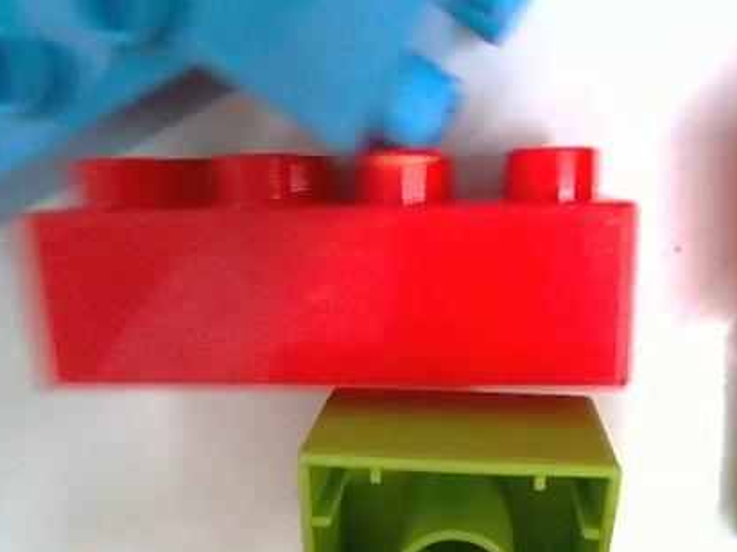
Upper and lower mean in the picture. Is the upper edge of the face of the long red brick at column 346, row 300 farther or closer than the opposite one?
closer
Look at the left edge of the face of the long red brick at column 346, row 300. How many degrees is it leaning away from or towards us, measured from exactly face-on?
away by 11 degrees
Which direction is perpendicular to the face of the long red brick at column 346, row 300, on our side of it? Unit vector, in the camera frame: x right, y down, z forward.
(-0.16, 0.16, -0.97)
